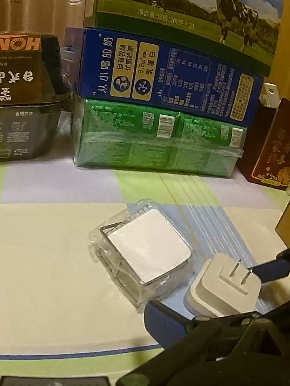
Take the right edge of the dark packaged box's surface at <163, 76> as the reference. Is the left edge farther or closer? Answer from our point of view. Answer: Closer.
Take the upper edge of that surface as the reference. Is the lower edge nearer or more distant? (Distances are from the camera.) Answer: More distant.
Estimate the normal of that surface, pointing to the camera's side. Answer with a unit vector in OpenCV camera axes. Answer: x=0.36, y=0.55, z=-0.75
